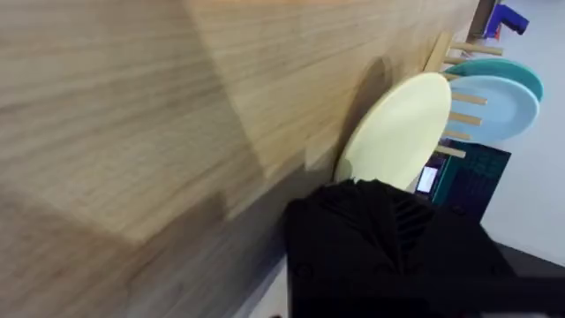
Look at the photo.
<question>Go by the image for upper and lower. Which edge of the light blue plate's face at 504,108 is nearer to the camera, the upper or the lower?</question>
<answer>The upper edge.</answer>
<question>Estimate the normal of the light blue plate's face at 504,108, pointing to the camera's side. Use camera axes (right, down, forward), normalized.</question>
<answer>x=-0.38, y=0.82, z=-0.43</answer>
